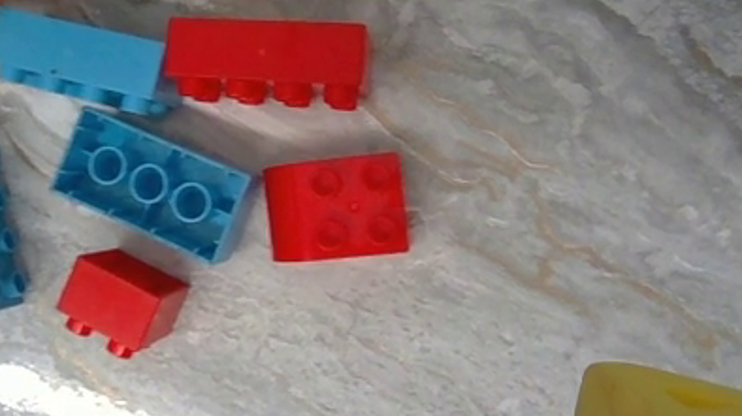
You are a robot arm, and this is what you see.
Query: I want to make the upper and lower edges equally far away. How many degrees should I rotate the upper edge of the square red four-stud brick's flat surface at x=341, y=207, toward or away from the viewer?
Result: turn it away from the viewer by 2 deg
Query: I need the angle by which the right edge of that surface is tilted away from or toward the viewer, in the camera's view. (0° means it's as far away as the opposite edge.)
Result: toward the viewer by 7 deg
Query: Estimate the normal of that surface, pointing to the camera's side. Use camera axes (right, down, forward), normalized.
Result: [-0.08, 0.04, -1.00]
